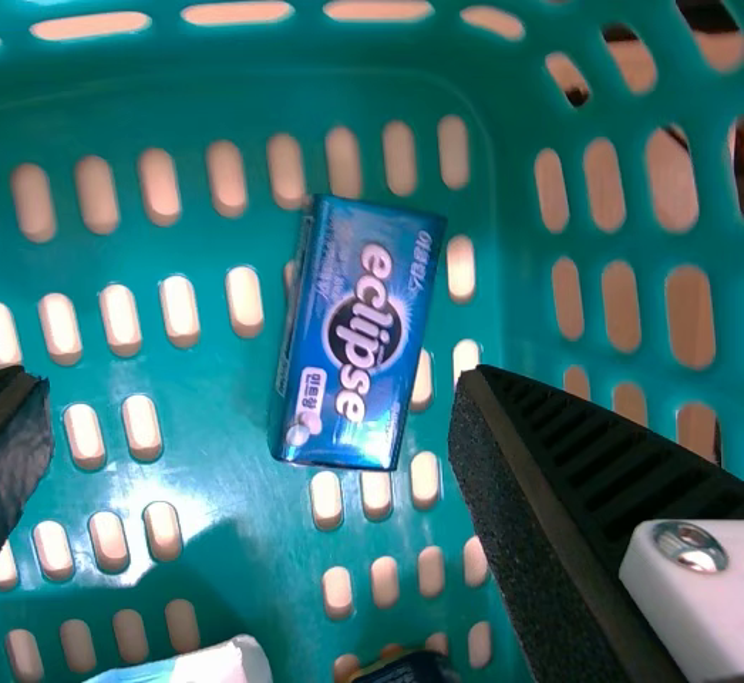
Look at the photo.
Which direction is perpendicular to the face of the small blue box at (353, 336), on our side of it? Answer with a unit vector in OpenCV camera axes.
[0.26, 0.19, -0.95]
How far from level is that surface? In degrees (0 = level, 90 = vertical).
2 deg.
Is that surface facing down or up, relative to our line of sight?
Down.
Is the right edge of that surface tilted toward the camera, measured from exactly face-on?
No.
